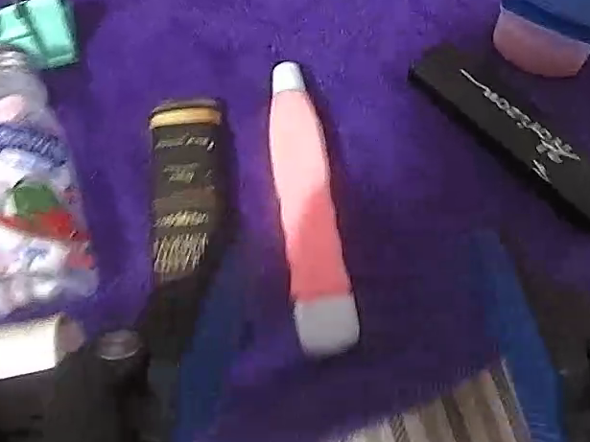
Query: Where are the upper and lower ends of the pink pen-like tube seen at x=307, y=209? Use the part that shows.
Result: x=285, y=62 and x=332, y=355
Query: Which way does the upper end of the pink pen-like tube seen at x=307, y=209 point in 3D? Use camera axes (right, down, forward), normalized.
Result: (-0.13, -0.93, 0.33)
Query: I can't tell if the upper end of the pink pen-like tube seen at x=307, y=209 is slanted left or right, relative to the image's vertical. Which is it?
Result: Left
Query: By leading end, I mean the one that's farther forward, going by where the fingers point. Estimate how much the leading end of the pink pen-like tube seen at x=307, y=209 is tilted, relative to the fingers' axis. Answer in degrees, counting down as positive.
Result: -42
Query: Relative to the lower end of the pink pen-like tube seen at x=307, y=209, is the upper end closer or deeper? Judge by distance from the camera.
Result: Deeper
